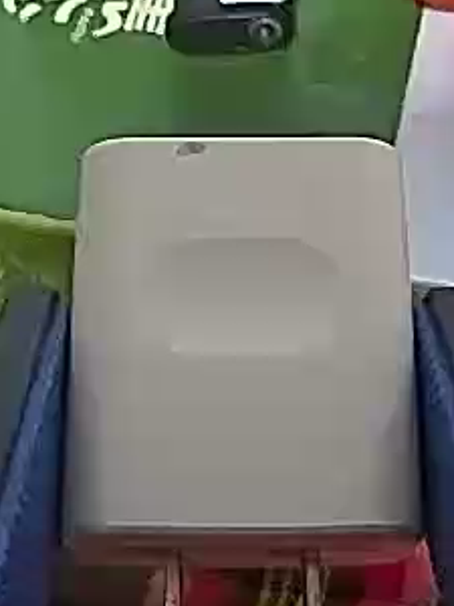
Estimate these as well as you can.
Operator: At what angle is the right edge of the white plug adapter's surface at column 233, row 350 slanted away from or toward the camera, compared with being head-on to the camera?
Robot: 3 degrees toward.
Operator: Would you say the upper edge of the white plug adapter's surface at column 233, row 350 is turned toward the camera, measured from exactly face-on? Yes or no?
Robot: No.
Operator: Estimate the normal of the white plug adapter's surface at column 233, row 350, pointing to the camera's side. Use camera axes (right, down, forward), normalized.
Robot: x=-0.05, y=-0.32, z=-0.94
